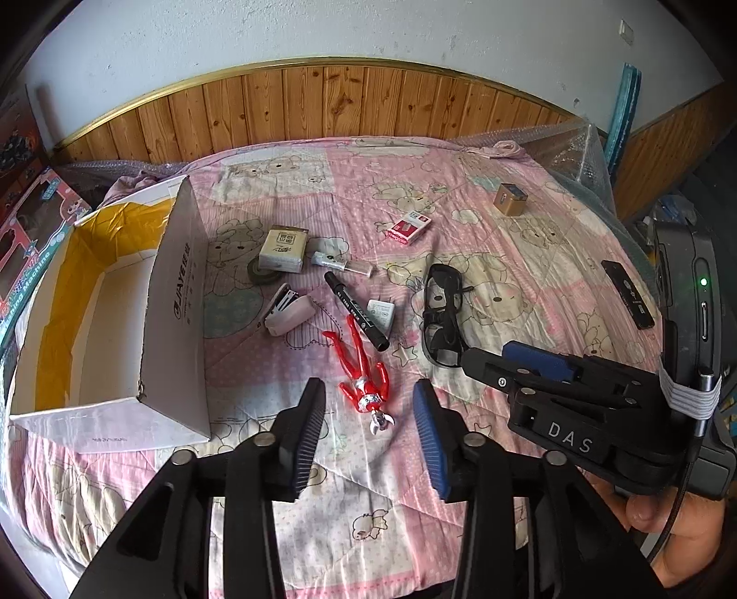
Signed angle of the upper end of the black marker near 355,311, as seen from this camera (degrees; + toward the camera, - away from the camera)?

-43

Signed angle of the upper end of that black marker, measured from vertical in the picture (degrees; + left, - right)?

38

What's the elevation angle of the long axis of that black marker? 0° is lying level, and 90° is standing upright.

12 degrees

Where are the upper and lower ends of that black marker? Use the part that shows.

326,272 and 386,349

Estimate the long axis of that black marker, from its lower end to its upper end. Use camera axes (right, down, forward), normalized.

[-0.49, -0.57, 0.66]

